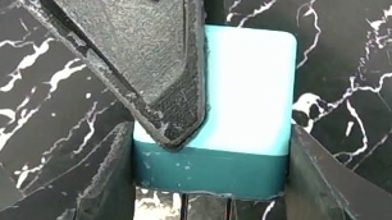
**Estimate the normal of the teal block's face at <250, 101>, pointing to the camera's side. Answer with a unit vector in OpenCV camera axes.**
[-0.01, -0.03, -1.00]

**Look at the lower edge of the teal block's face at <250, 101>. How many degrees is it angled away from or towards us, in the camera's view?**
Towards by 2 degrees.

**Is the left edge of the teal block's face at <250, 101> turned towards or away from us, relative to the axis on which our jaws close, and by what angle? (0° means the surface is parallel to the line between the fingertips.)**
Towards by 2 degrees.

